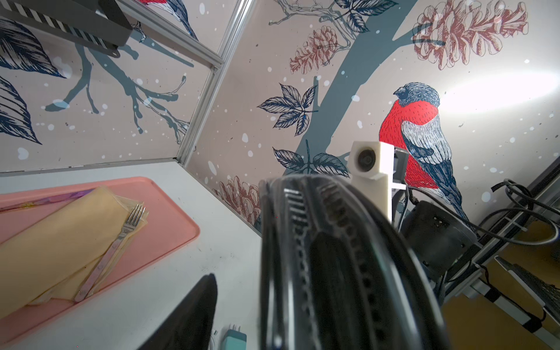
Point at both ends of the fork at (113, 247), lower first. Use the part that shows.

(76, 302) and (143, 205)

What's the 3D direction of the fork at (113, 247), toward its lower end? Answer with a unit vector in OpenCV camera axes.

x=0.19, y=0.44, z=-0.88

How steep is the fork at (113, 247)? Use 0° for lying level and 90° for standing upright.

0°

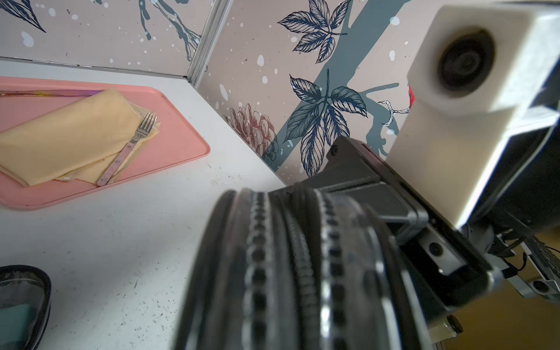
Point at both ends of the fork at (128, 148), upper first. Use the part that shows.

(155, 115) and (98, 186)

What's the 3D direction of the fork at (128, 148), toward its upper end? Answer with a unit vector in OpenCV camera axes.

x=-0.09, y=-0.66, z=0.74

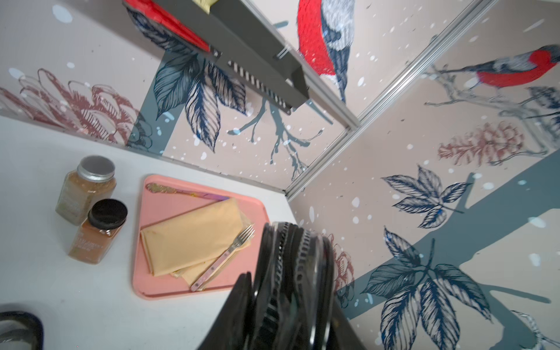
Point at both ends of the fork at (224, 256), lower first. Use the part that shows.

(191, 291) and (253, 226)

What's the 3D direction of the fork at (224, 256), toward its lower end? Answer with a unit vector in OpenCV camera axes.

x=-0.35, y=0.24, z=-0.91

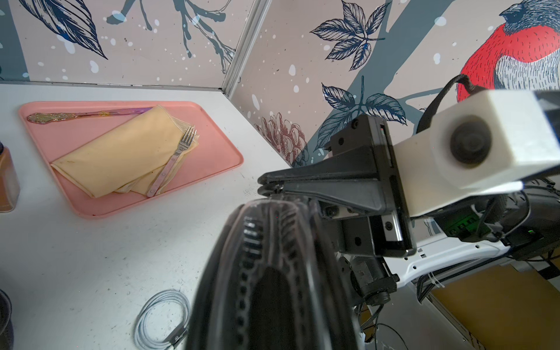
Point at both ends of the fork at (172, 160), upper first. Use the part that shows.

(195, 127) and (148, 197)

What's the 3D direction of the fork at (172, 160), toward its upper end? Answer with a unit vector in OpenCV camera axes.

x=0.02, y=-0.66, z=0.75

